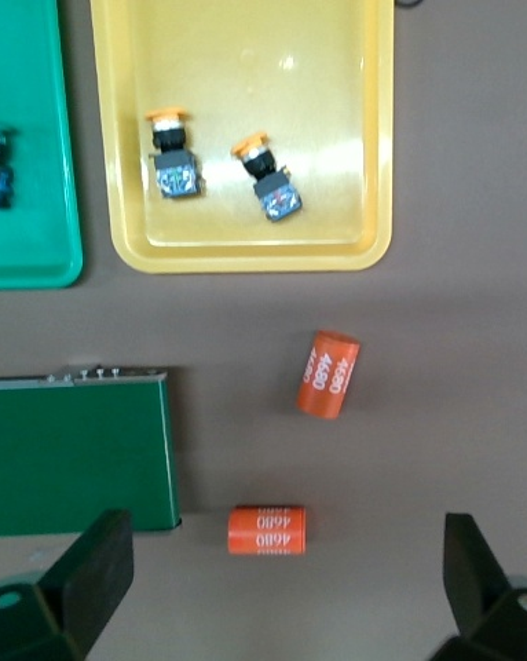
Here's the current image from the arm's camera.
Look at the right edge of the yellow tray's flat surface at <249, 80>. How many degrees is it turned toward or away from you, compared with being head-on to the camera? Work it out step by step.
Normal (right, down, forward): [-0.08, 0.21, -0.97]
Result: 6° toward
